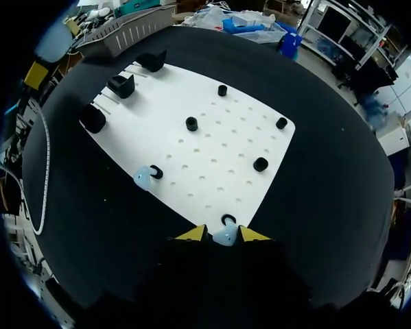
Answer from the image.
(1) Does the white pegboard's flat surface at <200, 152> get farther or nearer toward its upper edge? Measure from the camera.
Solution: Farther.
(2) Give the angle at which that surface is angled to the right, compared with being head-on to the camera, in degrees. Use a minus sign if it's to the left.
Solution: -4
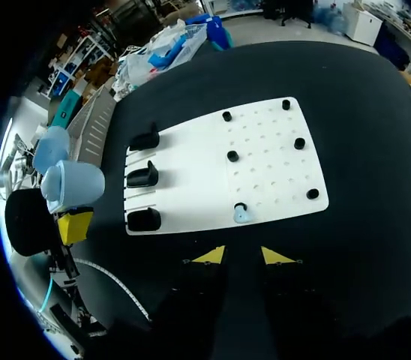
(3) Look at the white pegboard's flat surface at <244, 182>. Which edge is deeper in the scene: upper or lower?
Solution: Upper.
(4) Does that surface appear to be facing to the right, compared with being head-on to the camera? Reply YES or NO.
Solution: NO
